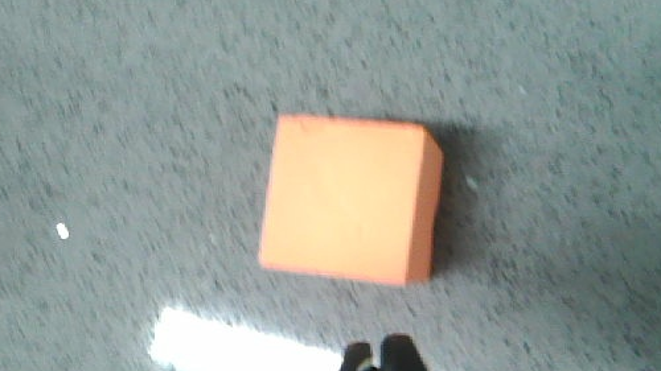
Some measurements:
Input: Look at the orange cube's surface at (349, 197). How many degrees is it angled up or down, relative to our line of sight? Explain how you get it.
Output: Normal (right, down, forward): (-0.28, -0.15, -0.95)
Result: Up by 8°
